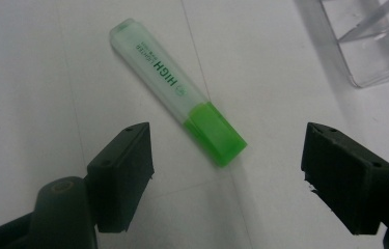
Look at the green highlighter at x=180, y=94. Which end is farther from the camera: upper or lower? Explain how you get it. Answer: Ends: upper x=117, y=24; lower x=236, y=156
Axis, lower to upper (right, down, forward): [-0.66, -0.74, 0.11]
Result: upper
